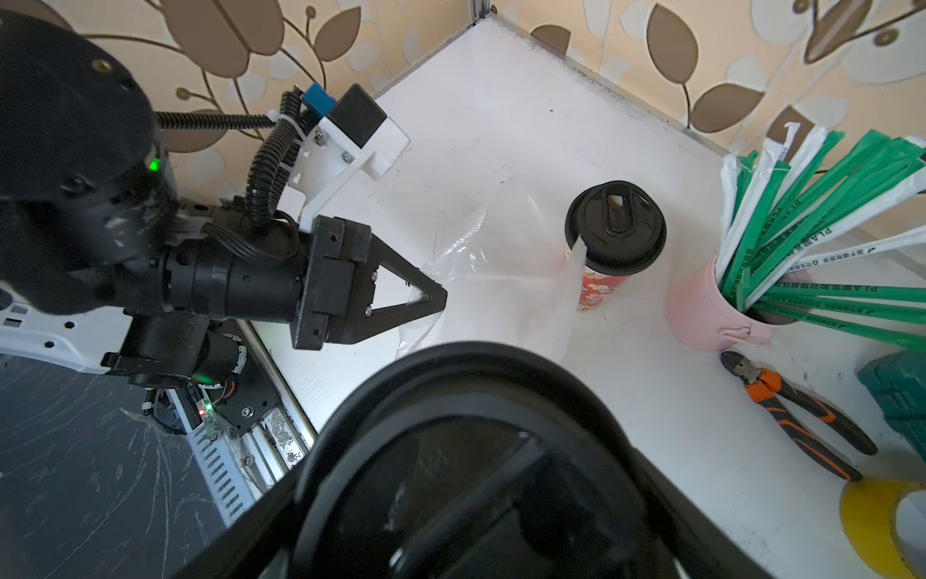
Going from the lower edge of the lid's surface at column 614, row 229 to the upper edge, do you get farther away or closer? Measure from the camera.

Farther away.

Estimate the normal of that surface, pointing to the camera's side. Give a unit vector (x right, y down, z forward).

(-0.10, -0.38, -0.92)

